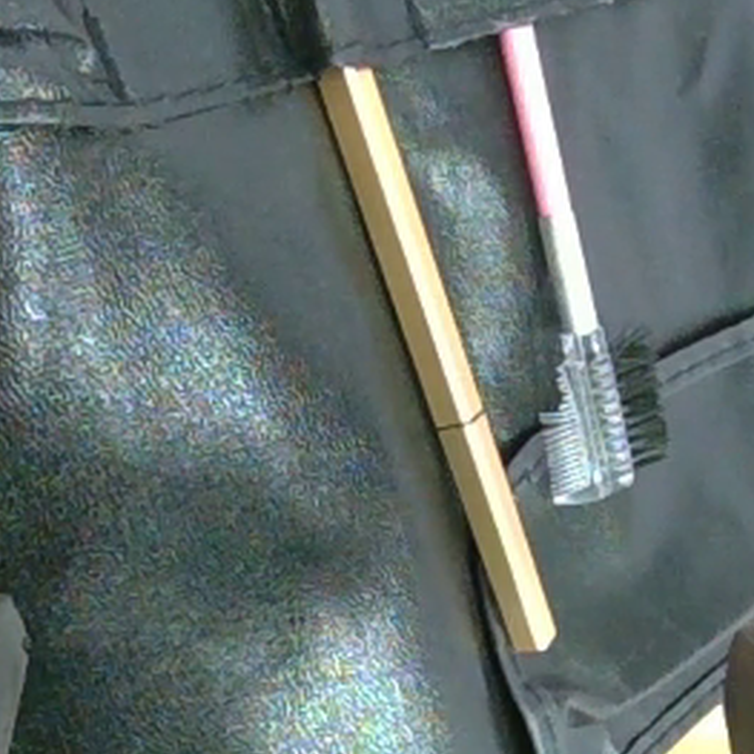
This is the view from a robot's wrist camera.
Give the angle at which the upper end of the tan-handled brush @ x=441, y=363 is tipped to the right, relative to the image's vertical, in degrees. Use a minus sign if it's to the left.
-19
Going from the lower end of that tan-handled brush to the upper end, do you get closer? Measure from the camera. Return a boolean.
True
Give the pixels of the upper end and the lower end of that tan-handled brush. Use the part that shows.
x=340, y=66 and x=539, y=650
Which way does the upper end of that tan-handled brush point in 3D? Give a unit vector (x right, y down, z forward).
(-0.33, -0.92, -0.19)
